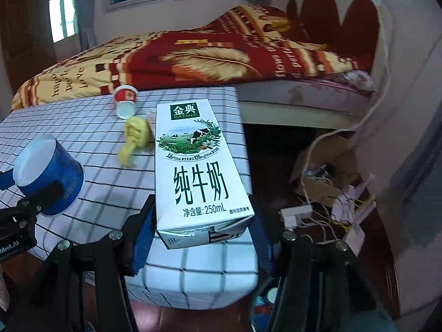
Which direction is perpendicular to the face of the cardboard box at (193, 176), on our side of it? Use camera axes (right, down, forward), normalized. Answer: [0.03, -0.62, -0.78]
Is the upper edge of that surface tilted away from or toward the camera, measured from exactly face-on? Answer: Away.
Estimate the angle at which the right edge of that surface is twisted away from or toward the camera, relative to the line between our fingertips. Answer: 3° toward.
